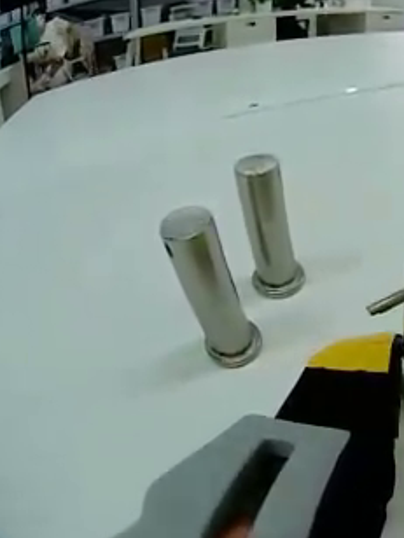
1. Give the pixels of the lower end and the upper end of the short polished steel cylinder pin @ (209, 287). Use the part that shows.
(244, 364) and (181, 207)
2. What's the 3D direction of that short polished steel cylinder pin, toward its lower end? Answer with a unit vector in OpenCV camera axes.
x=0.27, y=0.74, z=0.61
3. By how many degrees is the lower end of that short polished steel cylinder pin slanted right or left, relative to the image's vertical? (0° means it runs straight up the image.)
22 deg right
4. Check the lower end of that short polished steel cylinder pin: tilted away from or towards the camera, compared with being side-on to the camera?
away
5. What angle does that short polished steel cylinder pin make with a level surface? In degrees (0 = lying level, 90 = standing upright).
89 deg
